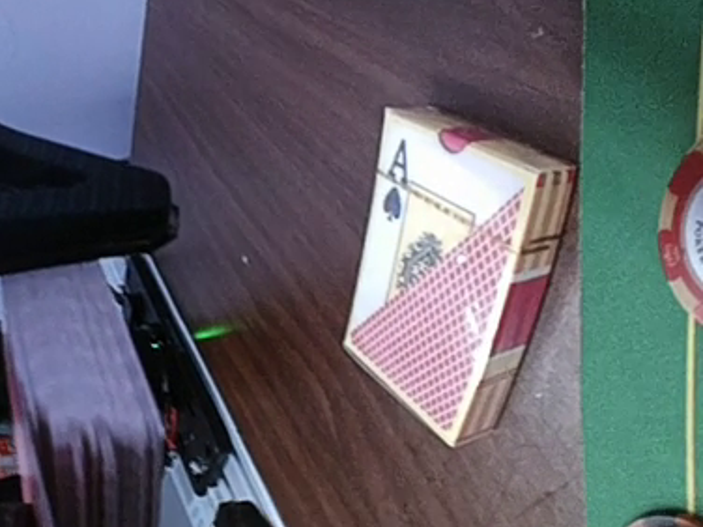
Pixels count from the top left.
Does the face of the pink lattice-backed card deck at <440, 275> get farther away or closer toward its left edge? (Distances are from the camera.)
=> Farther away
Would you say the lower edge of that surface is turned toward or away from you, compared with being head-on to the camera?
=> Away
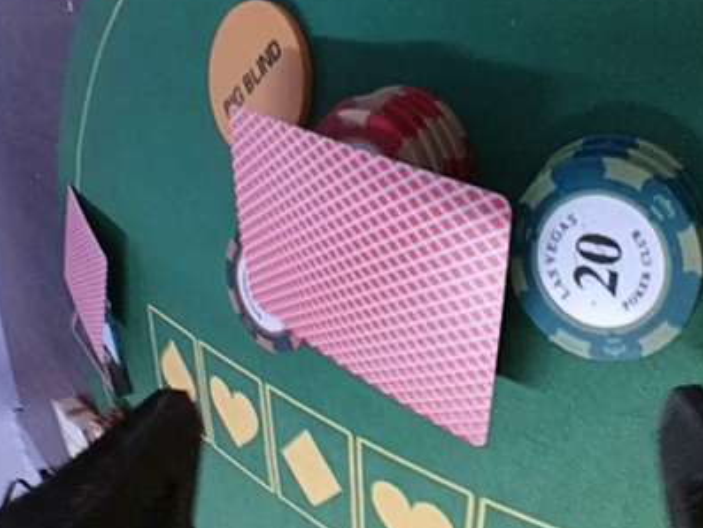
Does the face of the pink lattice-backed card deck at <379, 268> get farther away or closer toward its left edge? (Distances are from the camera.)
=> Farther away
